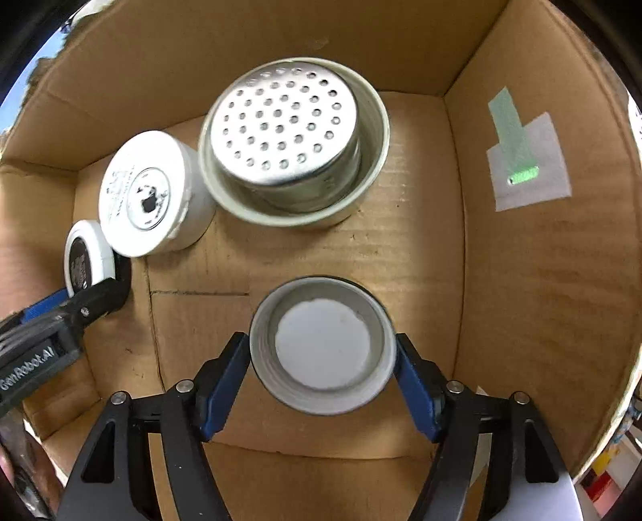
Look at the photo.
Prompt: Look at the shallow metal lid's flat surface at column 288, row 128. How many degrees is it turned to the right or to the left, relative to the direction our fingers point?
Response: 6° to the left

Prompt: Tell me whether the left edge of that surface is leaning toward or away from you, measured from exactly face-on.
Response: away from me

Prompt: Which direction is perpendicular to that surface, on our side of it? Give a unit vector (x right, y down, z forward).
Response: x=-0.09, y=0.07, z=-0.99

